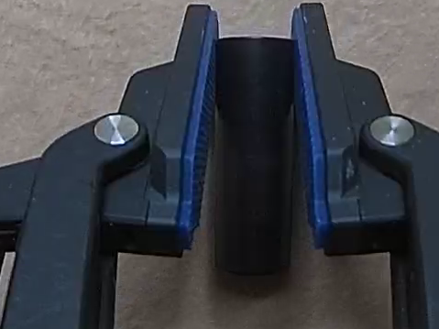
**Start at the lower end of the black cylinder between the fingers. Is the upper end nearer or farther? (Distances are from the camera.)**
nearer

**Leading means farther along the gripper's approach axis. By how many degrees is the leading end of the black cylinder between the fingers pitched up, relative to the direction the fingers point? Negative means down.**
65

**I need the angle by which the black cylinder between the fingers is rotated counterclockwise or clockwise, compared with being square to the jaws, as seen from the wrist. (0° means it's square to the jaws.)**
0°

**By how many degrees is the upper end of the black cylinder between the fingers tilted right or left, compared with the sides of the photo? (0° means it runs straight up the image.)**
1° right

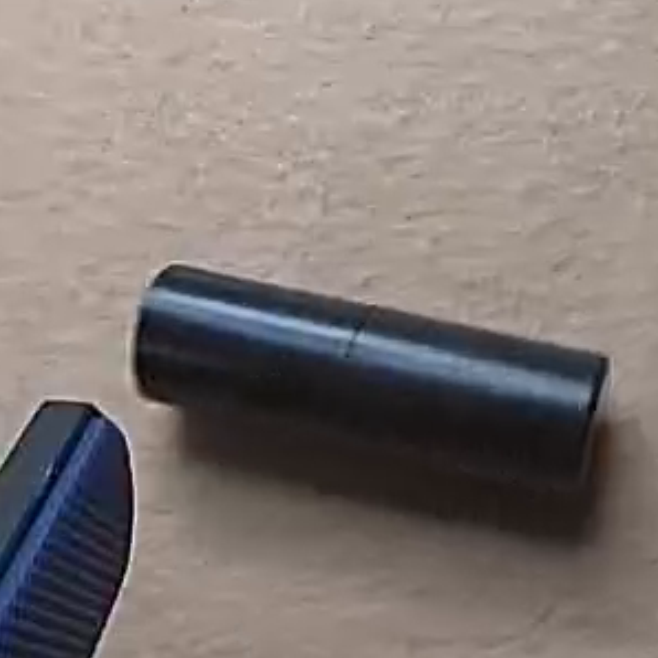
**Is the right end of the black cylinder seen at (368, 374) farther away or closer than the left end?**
closer

